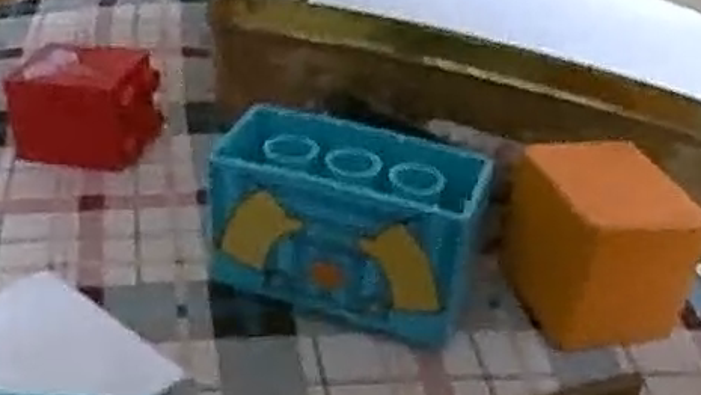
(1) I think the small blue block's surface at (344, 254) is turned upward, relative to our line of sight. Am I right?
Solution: no
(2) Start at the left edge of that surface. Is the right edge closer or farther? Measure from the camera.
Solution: closer
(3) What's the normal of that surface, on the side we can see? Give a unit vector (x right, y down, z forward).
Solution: (-0.30, 0.48, -0.82)
